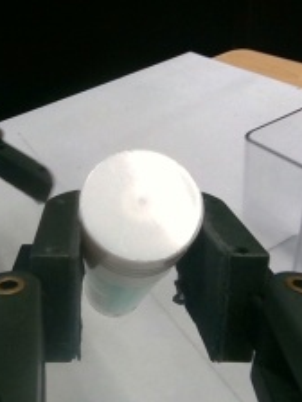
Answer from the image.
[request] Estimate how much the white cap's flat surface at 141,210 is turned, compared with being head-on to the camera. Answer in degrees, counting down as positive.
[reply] -18
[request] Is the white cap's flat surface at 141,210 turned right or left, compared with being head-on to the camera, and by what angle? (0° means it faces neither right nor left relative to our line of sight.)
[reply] Right by 5 degrees
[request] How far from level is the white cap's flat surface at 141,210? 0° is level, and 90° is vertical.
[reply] 34 degrees
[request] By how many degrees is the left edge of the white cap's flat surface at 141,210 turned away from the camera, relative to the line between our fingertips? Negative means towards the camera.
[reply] 2
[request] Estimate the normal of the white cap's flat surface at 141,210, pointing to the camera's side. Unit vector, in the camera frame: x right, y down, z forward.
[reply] (0.10, -0.33, -0.94)
